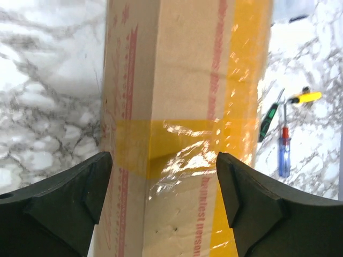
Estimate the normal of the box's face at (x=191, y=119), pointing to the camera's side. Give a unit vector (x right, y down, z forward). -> [0.50, 0.09, -0.86]
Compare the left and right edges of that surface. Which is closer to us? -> the left edge
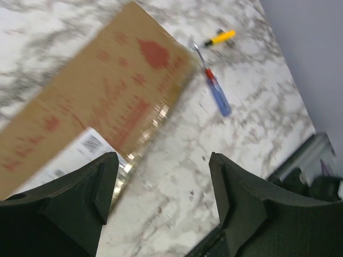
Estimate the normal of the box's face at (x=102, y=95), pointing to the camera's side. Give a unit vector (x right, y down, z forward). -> [0.46, -0.17, -0.87]
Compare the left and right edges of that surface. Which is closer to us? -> the left edge
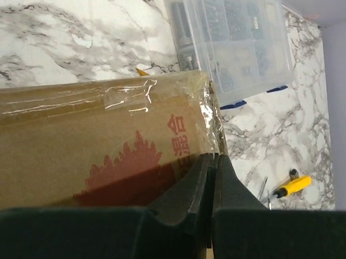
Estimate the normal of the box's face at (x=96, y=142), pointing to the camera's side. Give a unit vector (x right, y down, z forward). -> [0.63, -0.05, -0.77]
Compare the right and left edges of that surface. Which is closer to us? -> the left edge
